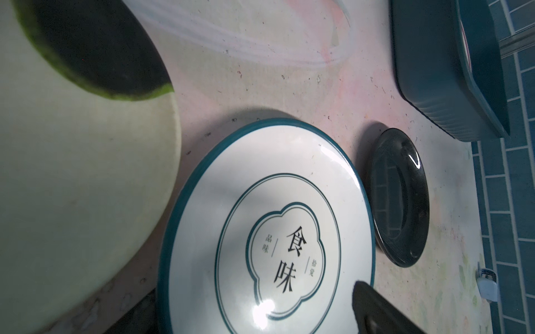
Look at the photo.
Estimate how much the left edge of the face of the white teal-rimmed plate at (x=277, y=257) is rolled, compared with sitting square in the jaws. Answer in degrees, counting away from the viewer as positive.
-33
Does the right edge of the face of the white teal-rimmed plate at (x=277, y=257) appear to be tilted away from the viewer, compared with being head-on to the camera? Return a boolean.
True
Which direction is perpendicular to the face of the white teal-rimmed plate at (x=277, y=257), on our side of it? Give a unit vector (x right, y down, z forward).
x=0.58, y=-0.12, z=-0.80
